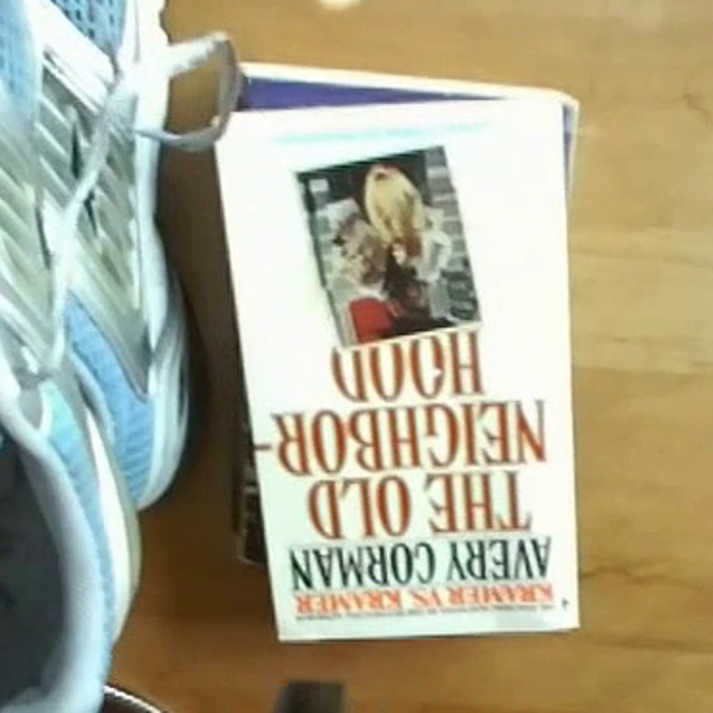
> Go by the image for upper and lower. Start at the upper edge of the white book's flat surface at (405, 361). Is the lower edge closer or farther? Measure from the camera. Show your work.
Normal (right, down, forward): (-0.07, 0.28, -0.96)
Result: farther
